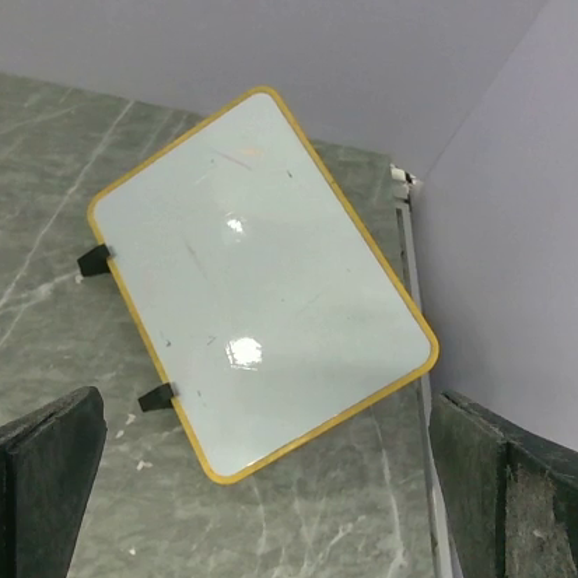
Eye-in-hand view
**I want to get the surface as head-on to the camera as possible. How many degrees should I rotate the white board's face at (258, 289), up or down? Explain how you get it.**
Normal (right, down, forward): (-0.25, -0.25, -0.94)
Result: turn it down by 15 deg

